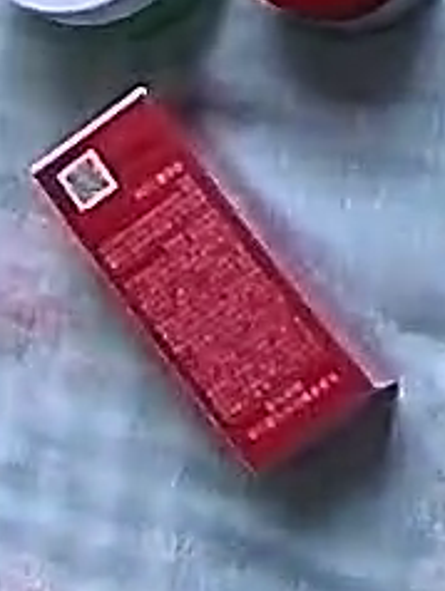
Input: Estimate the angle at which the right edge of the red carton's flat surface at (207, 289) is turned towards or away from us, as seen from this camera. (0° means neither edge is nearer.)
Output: 16 deg towards
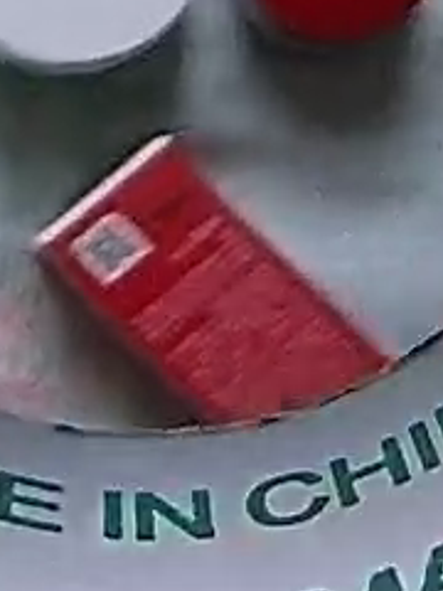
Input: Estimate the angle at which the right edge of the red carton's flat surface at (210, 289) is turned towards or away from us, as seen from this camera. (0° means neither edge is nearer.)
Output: 6 deg away
